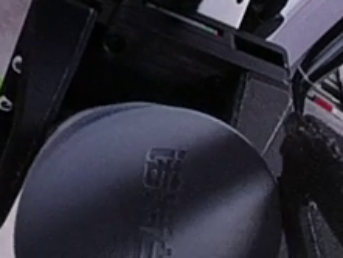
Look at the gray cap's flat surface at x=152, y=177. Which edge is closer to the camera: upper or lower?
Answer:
Lower.
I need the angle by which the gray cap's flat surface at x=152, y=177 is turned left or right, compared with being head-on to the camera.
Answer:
12 deg right.
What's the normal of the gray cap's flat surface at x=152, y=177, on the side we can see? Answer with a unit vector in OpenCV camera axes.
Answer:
[0.24, -0.24, -0.94]
